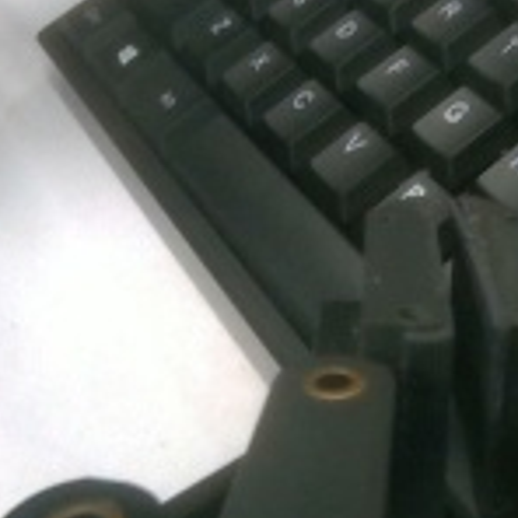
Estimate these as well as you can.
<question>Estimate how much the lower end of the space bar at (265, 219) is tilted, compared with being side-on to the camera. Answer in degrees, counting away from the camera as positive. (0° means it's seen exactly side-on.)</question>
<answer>-42</answer>
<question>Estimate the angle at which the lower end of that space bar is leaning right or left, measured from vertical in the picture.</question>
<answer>40° right</answer>
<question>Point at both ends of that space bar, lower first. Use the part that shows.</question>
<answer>(342, 312) and (186, 124)</answer>
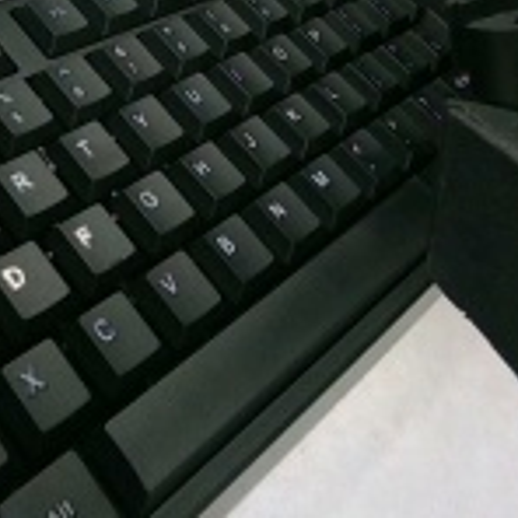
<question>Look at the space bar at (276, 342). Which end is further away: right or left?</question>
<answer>Right</answer>
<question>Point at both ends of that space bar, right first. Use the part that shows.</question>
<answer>(434, 200) and (110, 489)</answer>
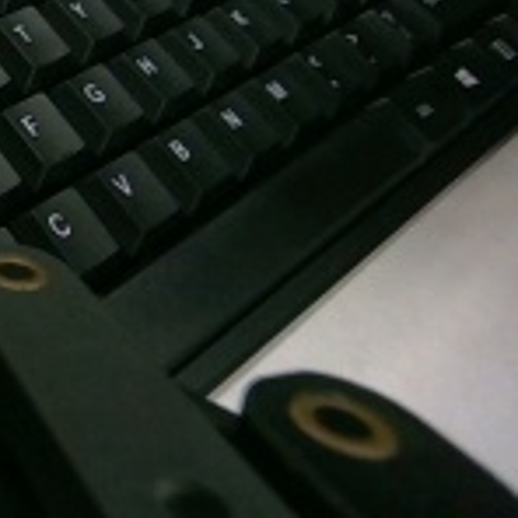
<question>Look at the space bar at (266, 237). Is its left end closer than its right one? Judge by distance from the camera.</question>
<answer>Yes</answer>
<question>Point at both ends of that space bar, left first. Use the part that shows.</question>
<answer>(138, 340) and (411, 121)</answer>
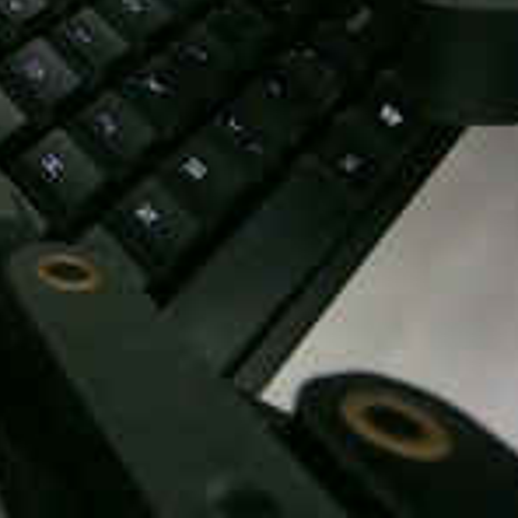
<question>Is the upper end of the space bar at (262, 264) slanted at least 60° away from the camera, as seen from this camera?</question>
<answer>No</answer>
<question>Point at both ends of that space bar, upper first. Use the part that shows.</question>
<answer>(338, 178) and (190, 347)</answer>
